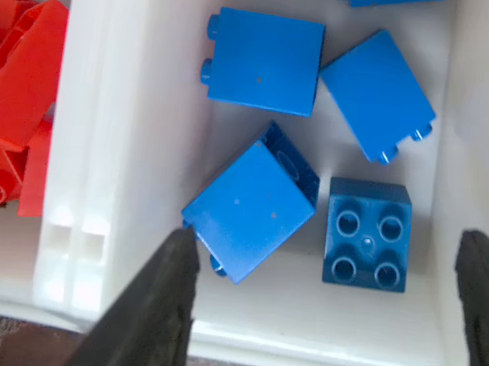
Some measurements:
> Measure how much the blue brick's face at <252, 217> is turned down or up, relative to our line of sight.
down by 23 degrees
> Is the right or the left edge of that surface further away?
the left edge
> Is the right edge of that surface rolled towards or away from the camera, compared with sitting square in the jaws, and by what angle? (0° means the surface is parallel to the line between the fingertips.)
towards the camera by 4 degrees
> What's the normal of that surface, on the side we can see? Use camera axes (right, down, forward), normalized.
x=-0.22, y=0.32, z=-0.92
